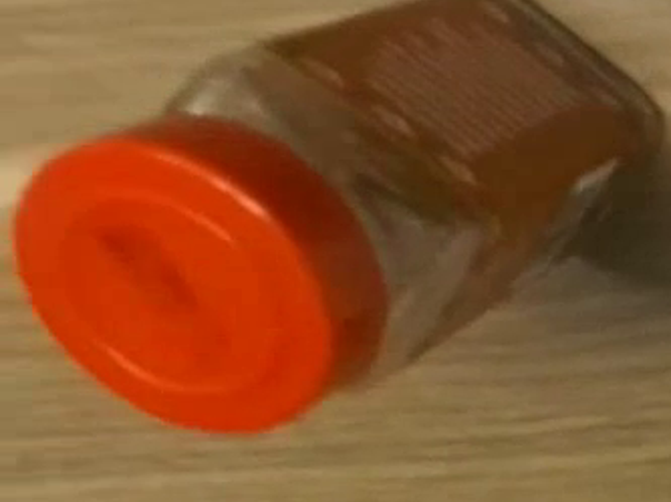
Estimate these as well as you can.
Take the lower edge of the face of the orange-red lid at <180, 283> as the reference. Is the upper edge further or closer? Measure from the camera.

closer

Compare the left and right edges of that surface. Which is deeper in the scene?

left

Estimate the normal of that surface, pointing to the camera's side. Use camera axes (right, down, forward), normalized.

[-0.52, 0.34, -0.79]

